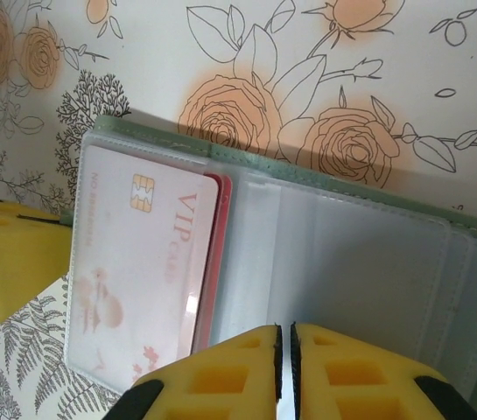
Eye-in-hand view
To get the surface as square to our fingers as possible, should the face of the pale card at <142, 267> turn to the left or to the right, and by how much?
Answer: turn it right by 22°
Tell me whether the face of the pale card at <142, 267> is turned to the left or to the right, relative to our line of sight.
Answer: left
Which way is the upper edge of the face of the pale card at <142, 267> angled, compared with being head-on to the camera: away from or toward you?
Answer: toward
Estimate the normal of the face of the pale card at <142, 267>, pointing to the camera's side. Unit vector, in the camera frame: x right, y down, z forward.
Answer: (-0.48, 0.12, -0.87)
